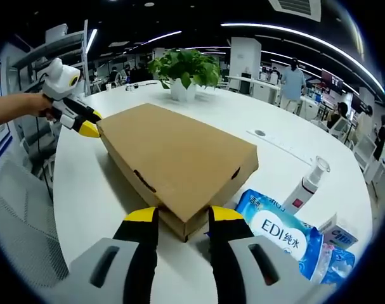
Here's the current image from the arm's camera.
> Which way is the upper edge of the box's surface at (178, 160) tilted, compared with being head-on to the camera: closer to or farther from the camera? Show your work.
Normal (right, down, forward): [0.03, -0.79, -0.61]
Result: farther
